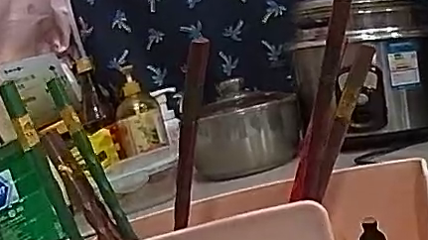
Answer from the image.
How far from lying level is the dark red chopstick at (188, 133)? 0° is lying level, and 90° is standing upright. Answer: 67 deg
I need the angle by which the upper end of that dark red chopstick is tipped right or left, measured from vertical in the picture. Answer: right by 6 deg
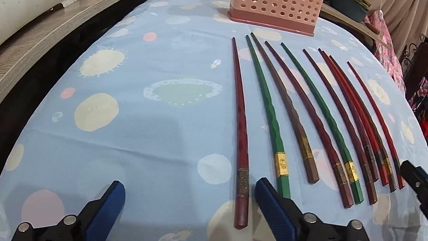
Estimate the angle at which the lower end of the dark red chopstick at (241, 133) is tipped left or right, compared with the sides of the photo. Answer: right by 2 deg
